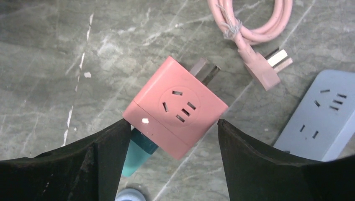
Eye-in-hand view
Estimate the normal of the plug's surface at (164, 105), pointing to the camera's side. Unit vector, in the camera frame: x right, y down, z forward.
(-0.03, 0.18, -0.98)

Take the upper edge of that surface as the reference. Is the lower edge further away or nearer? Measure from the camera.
further away

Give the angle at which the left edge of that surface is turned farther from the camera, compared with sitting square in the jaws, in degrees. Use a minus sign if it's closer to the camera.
0

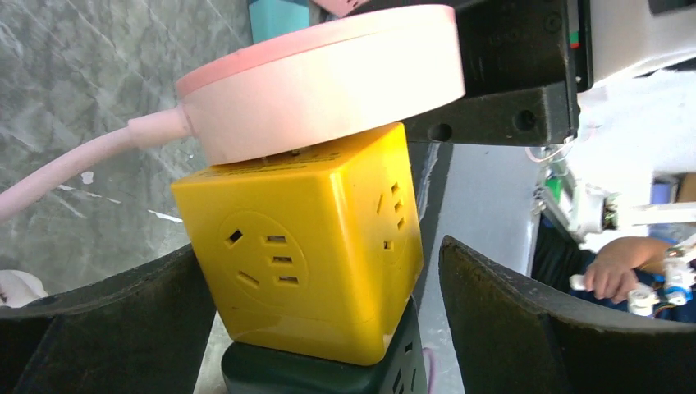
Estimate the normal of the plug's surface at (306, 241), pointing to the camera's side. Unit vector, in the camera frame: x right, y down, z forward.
(-0.36, 0.38, -0.85)

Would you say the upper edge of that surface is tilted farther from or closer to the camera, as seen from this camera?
closer

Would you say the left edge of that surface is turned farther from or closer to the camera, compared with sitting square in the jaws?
farther

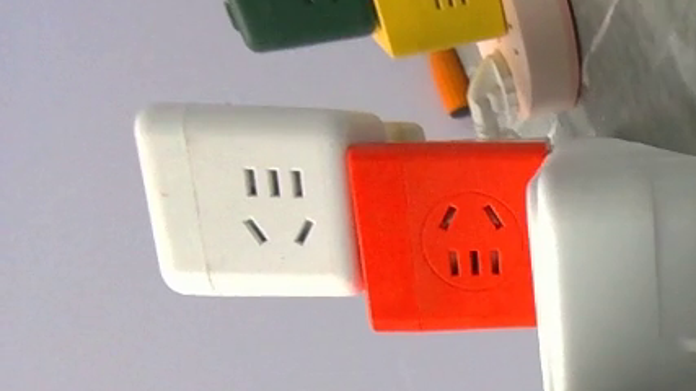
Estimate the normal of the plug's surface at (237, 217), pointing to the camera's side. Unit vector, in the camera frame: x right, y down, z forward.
(-0.27, 0.04, -0.96)

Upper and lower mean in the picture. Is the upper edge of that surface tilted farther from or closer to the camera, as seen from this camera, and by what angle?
closer by 5 degrees

